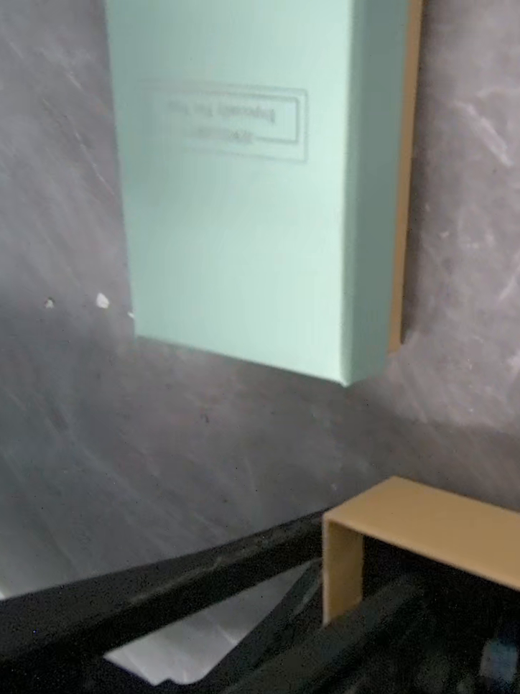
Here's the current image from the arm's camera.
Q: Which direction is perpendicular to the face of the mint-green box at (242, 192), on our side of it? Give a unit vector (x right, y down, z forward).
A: (-0.64, 0.16, -0.76)
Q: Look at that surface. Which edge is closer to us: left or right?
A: The right edge.
